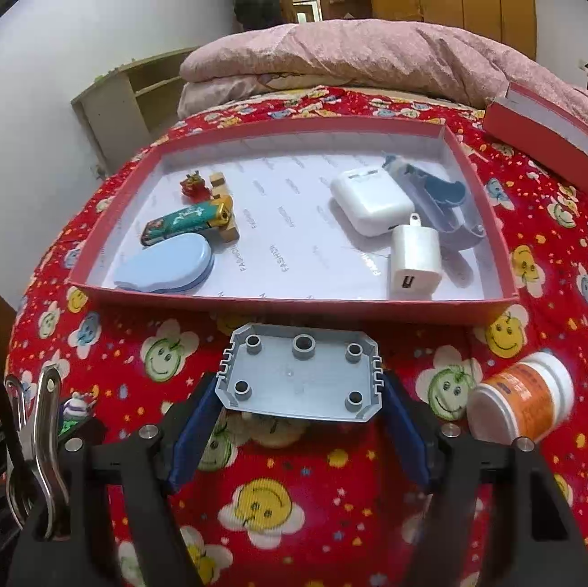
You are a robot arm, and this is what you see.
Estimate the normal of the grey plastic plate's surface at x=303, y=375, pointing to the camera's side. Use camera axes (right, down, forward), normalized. (-0.01, -0.67, -0.74)
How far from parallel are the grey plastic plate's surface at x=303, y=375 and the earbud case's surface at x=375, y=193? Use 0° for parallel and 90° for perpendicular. 18 degrees
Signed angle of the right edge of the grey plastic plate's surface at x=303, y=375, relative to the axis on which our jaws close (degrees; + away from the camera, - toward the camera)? 0
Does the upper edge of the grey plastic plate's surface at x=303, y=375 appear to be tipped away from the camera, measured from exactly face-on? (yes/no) yes
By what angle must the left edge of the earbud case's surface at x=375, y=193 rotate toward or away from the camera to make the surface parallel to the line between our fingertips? turn it 8 degrees toward the camera
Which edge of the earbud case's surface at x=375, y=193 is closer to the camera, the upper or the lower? lower
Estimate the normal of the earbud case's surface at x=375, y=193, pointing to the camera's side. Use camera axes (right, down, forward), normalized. (-0.16, -0.43, -0.89)
